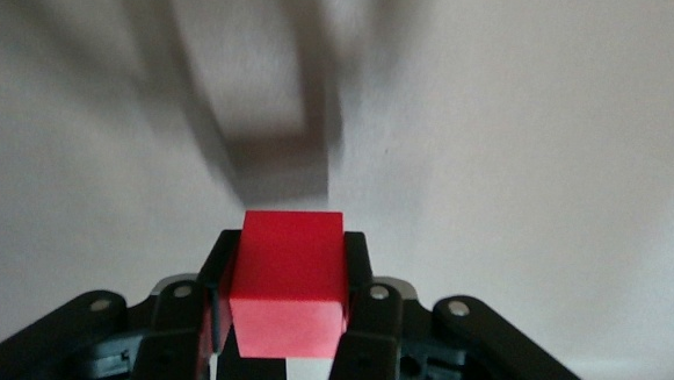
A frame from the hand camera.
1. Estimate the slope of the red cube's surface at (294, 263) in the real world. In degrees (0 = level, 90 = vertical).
89°
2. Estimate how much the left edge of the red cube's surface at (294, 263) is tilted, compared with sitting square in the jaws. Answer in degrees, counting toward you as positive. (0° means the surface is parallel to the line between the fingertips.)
1
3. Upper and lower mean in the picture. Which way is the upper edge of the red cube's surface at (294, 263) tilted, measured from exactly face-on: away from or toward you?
away from me
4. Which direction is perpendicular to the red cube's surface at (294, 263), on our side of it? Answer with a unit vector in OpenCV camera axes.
(0.03, -0.68, -0.73)
